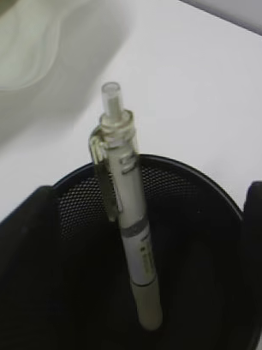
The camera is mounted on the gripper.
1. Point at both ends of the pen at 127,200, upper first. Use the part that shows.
103,83 and 153,330
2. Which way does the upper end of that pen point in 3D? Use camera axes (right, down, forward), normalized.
x=-0.14, y=-0.72, z=-0.68
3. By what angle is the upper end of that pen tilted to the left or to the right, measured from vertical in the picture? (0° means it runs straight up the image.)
left by 11 degrees
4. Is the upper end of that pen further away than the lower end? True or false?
false
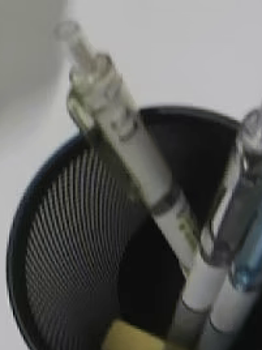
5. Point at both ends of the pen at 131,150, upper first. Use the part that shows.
54,28 and 201,261
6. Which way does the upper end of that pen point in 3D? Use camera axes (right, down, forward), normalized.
x=-0.42, y=-0.63, z=-0.65
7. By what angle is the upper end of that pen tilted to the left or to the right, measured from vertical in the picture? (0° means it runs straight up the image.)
left by 32 degrees
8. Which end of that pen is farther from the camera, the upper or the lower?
lower
